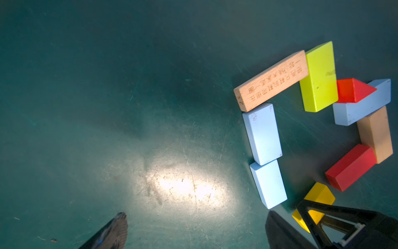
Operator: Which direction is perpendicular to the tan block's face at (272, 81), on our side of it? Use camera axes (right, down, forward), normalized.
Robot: (0.16, 0.23, -0.96)
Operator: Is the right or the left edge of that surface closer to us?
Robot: the left edge
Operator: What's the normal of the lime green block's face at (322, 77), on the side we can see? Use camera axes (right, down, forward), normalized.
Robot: (0.14, 0.22, -0.96)
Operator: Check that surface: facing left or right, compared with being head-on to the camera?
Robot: right
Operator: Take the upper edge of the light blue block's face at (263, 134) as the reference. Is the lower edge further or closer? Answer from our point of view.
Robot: further
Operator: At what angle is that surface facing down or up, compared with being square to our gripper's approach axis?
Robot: up by 12°
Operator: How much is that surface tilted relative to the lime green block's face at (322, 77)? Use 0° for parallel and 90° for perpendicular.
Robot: 1°
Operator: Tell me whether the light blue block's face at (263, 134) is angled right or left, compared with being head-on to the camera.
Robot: right
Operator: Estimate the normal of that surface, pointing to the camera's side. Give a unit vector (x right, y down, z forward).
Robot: (0.15, 0.23, -0.96)
